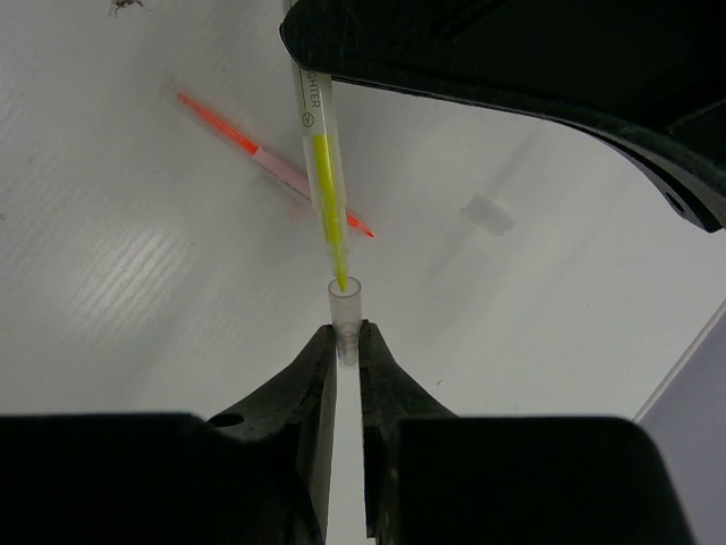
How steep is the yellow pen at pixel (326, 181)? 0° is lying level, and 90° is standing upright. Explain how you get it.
Ends: upper (307, 59); lower (344, 291)
Axis, lower to upper (right, down, forward): x=-0.13, y=-0.92, z=-0.37
Up: x=0.41, y=0.34, z=-0.85
Result: 3 deg
